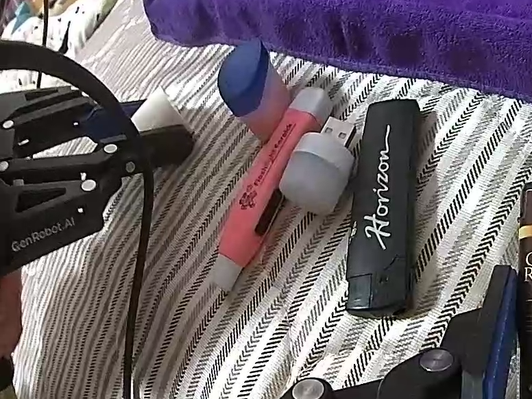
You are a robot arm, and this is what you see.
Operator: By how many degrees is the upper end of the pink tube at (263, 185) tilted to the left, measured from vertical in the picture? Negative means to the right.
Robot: -24
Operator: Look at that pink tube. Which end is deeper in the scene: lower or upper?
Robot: upper
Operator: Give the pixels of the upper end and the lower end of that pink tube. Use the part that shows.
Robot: (315, 85) and (223, 291)
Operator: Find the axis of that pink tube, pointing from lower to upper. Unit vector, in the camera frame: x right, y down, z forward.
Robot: (0.42, -0.89, 0.19)
